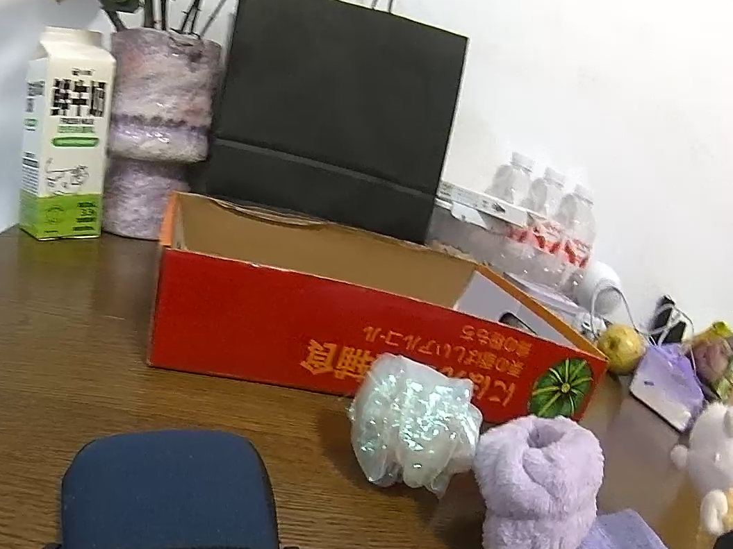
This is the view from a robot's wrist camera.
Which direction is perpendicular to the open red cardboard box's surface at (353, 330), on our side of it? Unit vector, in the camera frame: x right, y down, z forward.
[0.29, 0.34, -0.90]
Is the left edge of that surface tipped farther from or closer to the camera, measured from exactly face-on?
Closer.
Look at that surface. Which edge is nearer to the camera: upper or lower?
Upper.
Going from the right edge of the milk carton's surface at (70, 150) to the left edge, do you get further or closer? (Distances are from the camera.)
Closer.
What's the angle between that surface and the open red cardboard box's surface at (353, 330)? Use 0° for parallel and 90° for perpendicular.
34°.
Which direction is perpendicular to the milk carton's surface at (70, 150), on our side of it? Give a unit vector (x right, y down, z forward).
[0.76, 0.34, -0.56]
